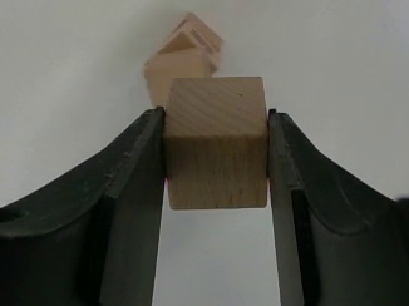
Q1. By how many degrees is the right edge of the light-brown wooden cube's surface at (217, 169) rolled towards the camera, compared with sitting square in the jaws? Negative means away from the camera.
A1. 0

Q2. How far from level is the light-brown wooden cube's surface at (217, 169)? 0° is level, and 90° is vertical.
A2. 15°.

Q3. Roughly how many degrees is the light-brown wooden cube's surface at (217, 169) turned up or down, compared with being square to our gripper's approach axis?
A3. 19° up.

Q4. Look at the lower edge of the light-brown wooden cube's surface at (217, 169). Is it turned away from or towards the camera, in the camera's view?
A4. Away.

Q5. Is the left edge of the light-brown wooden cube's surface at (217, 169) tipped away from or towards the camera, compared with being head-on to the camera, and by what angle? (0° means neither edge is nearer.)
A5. 3° away.

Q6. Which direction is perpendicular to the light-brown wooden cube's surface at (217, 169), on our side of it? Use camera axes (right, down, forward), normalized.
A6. [-0.05, 0.66, -0.75]

